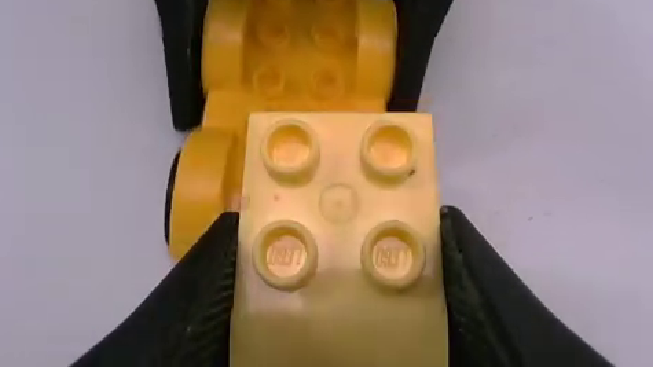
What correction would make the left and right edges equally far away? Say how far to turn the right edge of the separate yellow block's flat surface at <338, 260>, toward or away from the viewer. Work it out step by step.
Normal (right, down, forward): x=0.01, y=-0.13, z=-0.99
Result: turn it 2° toward the viewer
